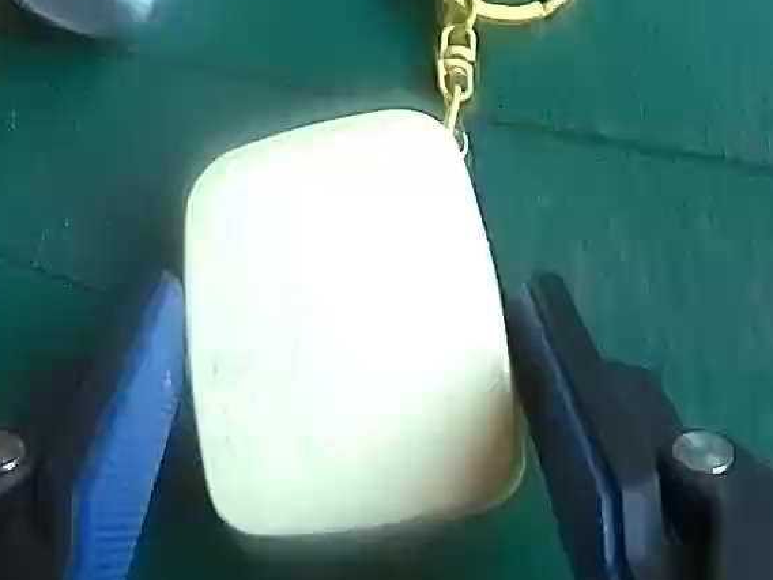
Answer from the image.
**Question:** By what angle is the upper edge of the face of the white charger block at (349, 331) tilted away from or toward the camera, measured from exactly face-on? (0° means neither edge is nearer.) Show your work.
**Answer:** Normal (right, down, forward): [-0.17, -0.30, -0.94]
Result: Away by 15 degrees.

